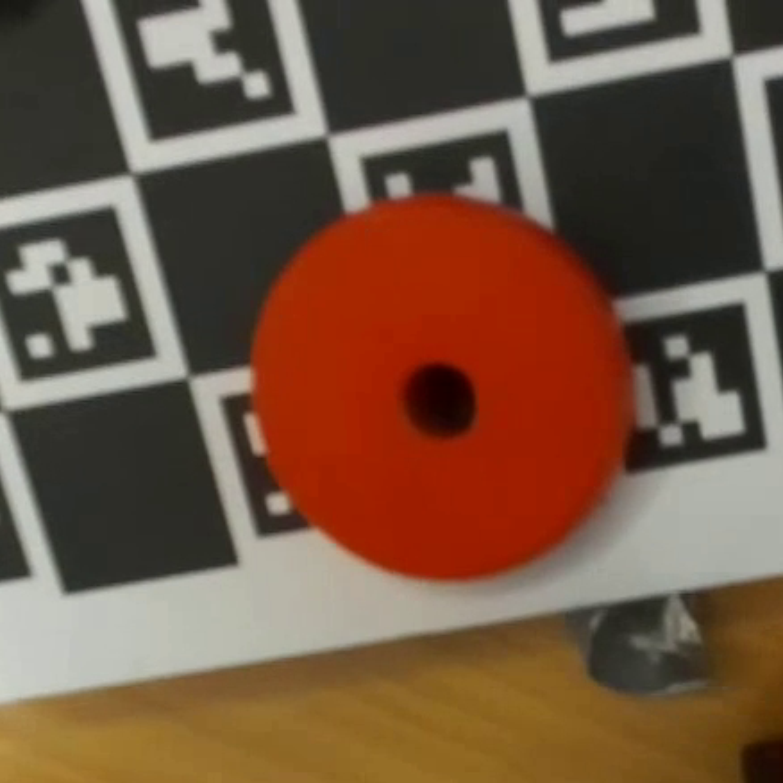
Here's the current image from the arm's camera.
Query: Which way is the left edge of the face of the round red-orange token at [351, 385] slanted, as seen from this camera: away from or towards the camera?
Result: away
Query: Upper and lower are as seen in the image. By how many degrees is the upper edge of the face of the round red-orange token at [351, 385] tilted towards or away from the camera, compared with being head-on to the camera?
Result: towards by 7 deg
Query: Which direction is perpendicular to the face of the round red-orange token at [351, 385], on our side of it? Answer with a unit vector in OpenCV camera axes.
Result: x=-0.27, y=0.12, z=-0.96
